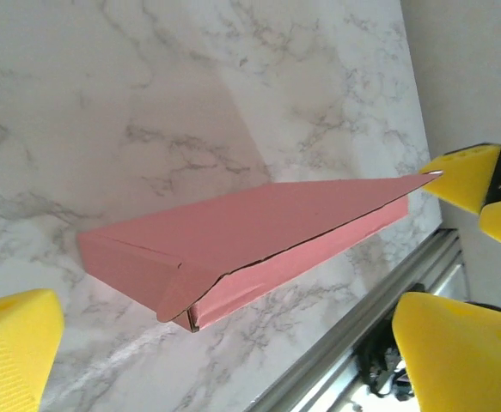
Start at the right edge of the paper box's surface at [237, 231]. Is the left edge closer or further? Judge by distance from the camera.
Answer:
Further
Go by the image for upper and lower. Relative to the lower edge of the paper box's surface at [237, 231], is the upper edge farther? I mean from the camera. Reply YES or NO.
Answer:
YES
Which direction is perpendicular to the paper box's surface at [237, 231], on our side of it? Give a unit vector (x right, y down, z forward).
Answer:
[-0.14, -0.98, -0.16]
